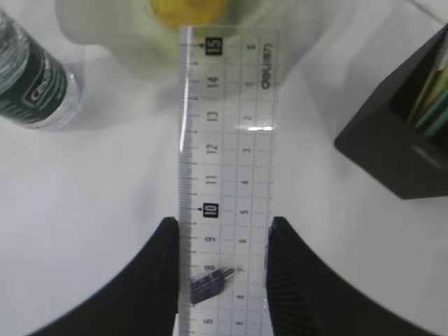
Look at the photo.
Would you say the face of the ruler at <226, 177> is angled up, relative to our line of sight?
No
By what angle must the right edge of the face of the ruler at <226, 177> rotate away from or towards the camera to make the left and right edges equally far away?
Turn it away from the camera by 2 degrees
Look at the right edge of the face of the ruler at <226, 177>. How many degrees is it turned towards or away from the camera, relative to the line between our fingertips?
Towards by 4 degrees
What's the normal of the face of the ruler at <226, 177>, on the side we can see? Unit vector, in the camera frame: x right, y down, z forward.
x=-0.04, y=0.24, z=-0.97
